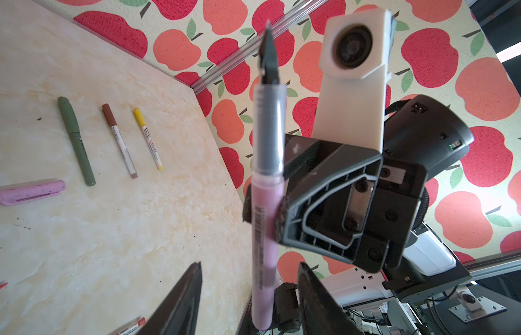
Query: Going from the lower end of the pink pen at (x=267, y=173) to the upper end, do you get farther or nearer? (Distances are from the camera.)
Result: Nearer
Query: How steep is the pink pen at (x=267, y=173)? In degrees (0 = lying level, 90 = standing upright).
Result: 30 deg
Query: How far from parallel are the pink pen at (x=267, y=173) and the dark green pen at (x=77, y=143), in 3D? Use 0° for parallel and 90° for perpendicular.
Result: 33 deg
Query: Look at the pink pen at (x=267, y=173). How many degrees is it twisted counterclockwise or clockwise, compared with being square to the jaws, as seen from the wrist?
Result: 0 deg
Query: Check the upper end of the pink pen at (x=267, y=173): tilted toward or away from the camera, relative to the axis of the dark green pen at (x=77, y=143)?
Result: Toward the camera
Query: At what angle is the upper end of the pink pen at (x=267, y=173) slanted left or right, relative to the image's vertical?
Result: 2 deg right
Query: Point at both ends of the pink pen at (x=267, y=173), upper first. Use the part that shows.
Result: (x=271, y=27) and (x=261, y=330)
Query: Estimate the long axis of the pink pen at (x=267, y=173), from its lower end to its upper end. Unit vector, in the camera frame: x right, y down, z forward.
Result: (0.02, -0.94, -0.34)
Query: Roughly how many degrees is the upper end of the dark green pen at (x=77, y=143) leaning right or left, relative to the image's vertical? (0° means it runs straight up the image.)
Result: 18 deg left
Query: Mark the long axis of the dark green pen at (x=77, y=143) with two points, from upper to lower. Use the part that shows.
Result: (x=62, y=96) and (x=91, y=185)
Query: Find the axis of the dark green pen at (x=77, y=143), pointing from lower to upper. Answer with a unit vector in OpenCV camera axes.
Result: (-0.40, -0.92, 0.04)
